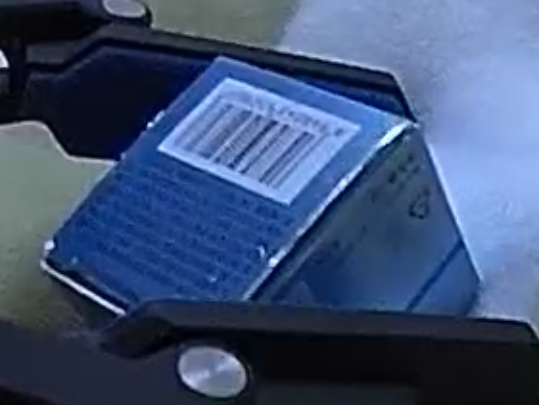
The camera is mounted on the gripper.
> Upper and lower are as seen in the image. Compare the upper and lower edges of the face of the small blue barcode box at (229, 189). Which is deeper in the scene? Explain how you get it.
Normal (right, down, forward): x=-0.42, y=-0.60, z=-0.68
Result: Upper
